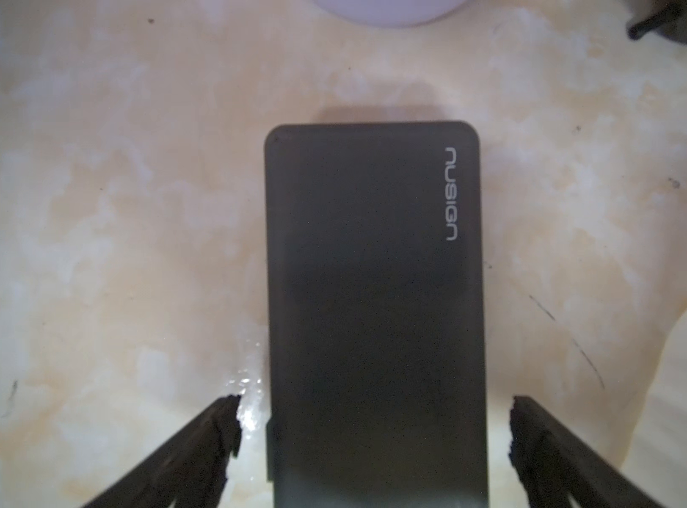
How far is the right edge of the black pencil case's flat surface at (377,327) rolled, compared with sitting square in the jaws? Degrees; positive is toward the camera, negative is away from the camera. -1
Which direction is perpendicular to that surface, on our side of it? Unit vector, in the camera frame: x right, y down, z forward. [-0.08, 0.01, -1.00]
